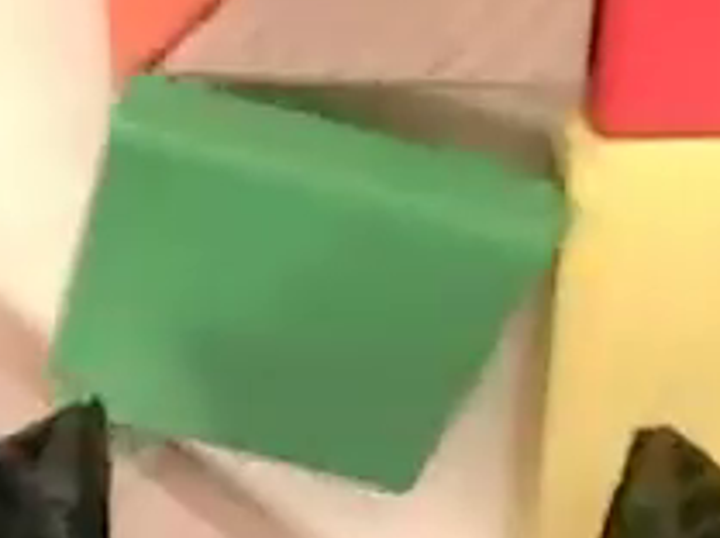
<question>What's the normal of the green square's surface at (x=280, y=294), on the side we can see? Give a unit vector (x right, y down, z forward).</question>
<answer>(-0.06, 0.62, -0.78)</answer>
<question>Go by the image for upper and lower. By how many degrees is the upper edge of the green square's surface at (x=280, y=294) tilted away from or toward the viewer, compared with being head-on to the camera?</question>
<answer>39 degrees toward</answer>
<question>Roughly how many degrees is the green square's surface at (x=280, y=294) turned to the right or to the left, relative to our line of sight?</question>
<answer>7 degrees left</answer>
